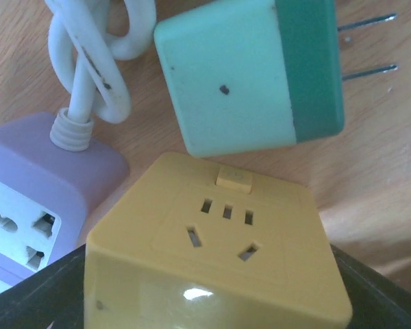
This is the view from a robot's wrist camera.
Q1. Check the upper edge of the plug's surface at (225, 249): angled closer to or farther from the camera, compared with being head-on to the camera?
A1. farther from the camera

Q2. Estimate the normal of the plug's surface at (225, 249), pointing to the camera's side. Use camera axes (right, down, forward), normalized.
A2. x=0.17, y=-0.88, z=-0.45

